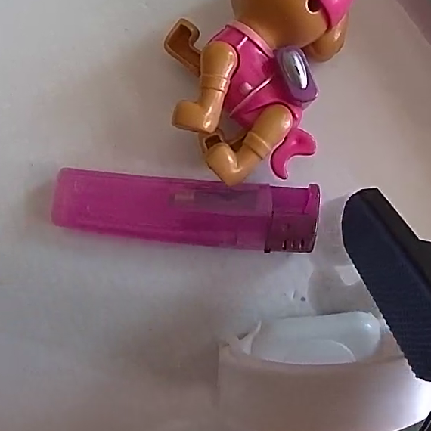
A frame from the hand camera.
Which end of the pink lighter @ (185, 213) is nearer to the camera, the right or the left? The right end.
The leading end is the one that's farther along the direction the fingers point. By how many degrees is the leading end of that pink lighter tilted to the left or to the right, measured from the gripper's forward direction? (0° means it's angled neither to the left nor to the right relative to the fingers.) To the left by 73 deg.
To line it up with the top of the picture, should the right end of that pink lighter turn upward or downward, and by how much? Turn it upward by 8 deg.
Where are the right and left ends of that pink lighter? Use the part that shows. (317, 227) and (53, 191)
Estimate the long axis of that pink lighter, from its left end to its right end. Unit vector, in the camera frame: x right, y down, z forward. (0.99, 0.13, -0.11)
